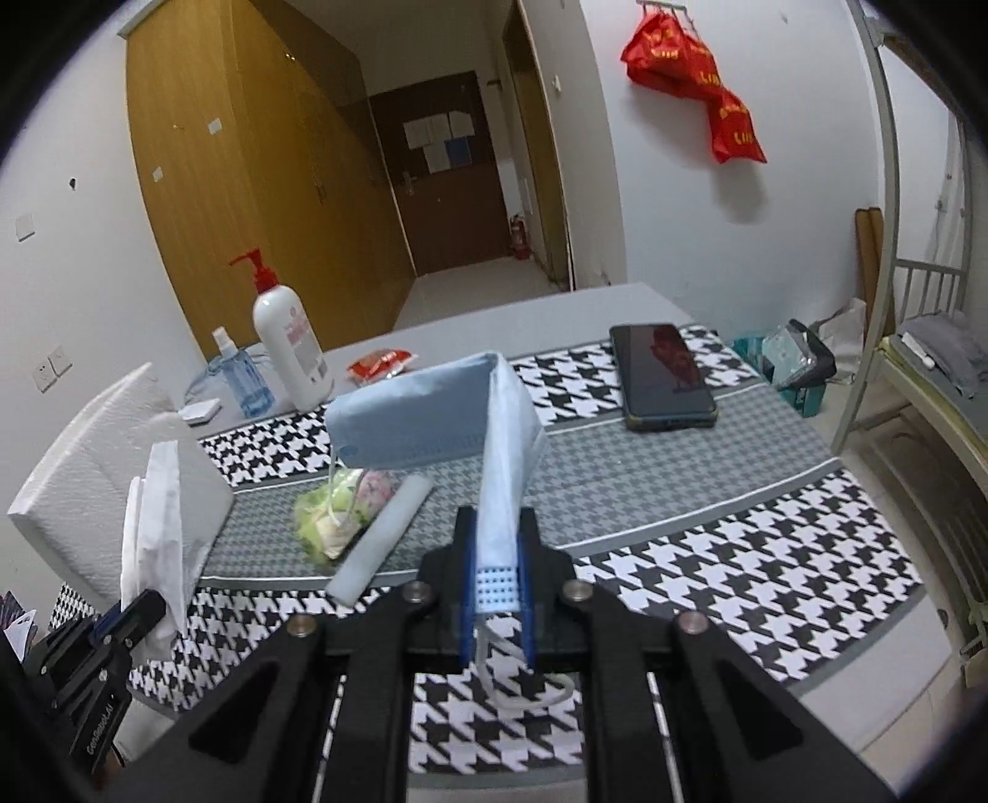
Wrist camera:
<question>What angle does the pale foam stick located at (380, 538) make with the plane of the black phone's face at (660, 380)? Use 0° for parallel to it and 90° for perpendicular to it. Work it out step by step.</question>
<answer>Ends: upper (425, 475); lower (336, 600)
Axis, lower to upper (right, down, forward): [0.42, -0.61, 0.68]
Other normal: [-0.20, -0.80, -0.57]
Result: 1 degree</answer>
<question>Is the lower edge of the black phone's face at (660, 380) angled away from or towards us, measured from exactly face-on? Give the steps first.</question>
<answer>Normal (right, down, forward): [-0.20, -0.80, -0.57]
Result: towards</answer>
